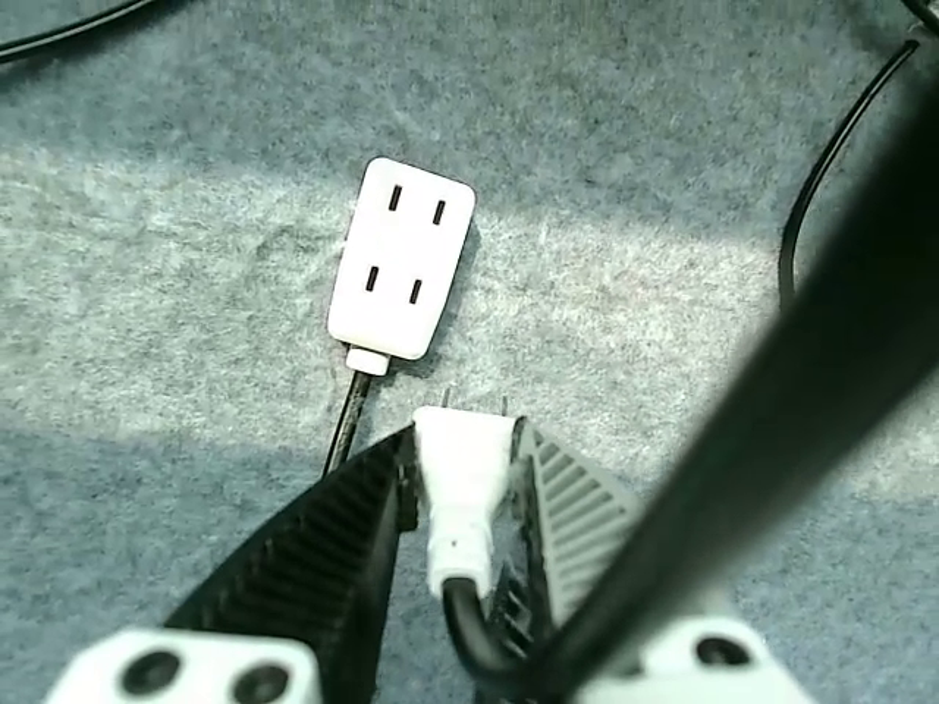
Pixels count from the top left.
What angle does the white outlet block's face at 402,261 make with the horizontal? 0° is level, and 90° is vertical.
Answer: 1 deg
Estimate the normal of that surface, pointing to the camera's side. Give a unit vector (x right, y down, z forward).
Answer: x=0.21, y=0.19, z=-0.96
